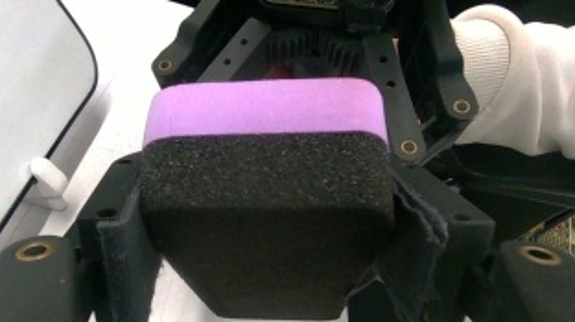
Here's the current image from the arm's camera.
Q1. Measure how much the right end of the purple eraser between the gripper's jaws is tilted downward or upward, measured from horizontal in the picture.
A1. 4° up

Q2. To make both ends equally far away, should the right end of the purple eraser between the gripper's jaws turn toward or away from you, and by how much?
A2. turn it 5° toward me

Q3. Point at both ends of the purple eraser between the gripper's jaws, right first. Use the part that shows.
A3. x=387, y=101 and x=141, y=120

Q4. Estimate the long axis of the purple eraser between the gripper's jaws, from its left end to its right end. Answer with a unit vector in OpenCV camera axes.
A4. x=0.99, y=-0.07, z=0.13

